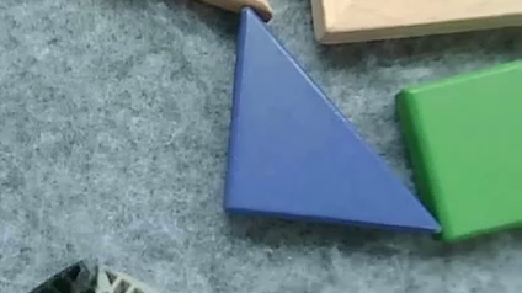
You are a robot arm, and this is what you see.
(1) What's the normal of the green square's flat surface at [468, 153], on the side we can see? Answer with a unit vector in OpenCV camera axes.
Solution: [0.11, -0.15, -0.98]
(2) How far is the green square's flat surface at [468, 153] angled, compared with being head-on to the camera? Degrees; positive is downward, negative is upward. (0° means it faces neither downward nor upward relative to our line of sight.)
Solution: -8
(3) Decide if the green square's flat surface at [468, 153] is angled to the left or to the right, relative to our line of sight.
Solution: to the right
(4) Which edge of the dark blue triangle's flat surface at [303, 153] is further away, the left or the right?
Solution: the right edge
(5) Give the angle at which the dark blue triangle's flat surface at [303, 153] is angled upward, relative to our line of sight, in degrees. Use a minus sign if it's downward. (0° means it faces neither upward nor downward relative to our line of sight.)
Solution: 9
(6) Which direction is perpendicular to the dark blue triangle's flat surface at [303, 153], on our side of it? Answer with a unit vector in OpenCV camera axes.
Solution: [0.17, -0.17, -0.97]
